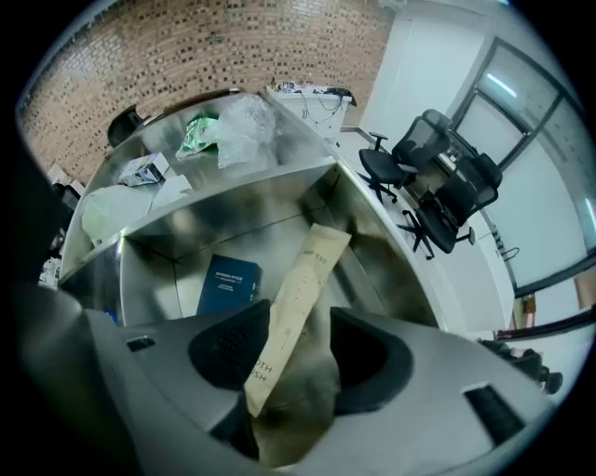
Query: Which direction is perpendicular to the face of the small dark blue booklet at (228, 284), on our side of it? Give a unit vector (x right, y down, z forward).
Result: x=0.11, y=-0.42, z=-0.90
